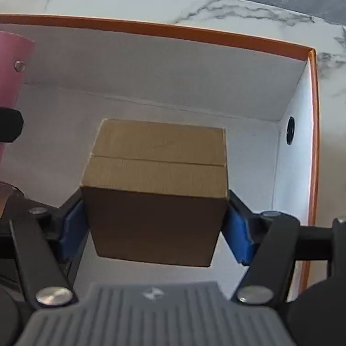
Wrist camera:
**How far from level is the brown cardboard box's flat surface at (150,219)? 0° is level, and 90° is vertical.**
65 degrees

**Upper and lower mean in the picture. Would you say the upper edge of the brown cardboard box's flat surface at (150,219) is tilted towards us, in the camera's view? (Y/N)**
Y

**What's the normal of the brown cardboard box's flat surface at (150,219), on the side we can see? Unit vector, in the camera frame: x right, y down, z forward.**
x=-0.06, y=0.72, z=-0.70

